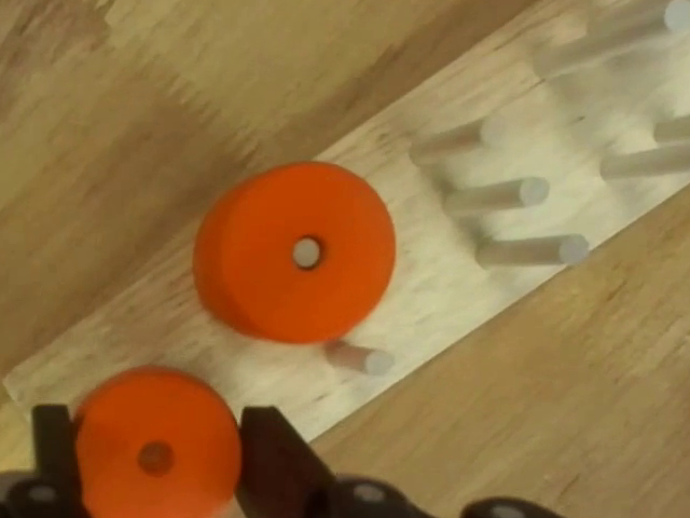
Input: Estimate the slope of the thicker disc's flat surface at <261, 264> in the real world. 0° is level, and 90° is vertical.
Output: 3 degrees
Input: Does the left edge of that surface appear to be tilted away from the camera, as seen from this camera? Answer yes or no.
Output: No
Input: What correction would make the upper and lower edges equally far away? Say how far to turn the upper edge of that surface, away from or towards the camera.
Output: Turn it 2 degrees towards the camera
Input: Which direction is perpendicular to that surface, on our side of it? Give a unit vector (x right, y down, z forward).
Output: [0.34, -0.04, -0.94]
